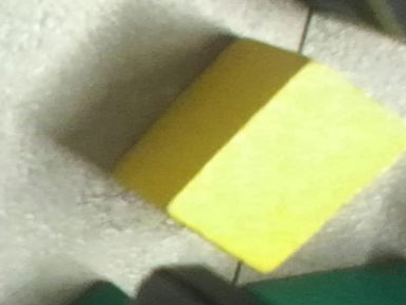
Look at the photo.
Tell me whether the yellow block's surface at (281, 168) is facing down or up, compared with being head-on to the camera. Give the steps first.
Normal (right, down, forward): (0.48, 0.35, -0.80)
Result: Down.
